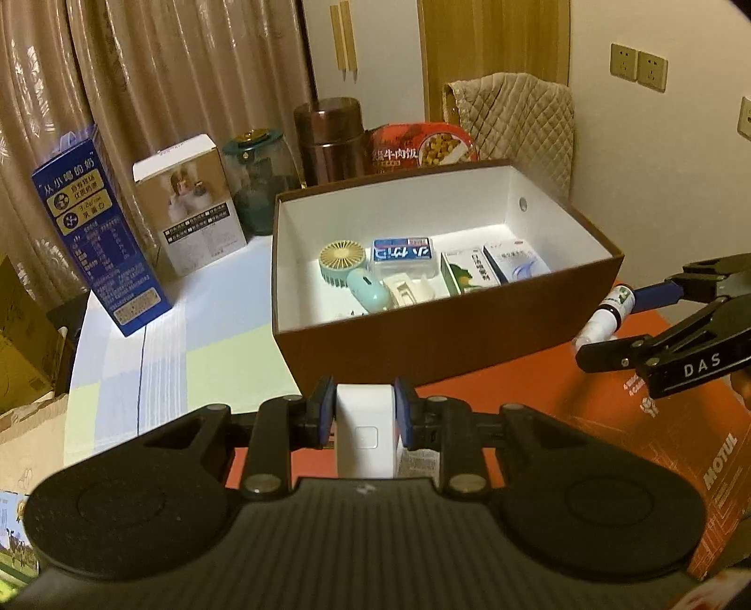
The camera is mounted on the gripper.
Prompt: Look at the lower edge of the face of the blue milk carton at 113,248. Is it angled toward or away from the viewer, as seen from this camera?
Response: away from the viewer

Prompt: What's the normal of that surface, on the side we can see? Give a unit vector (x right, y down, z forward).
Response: [0.67, 0.50, -0.55]

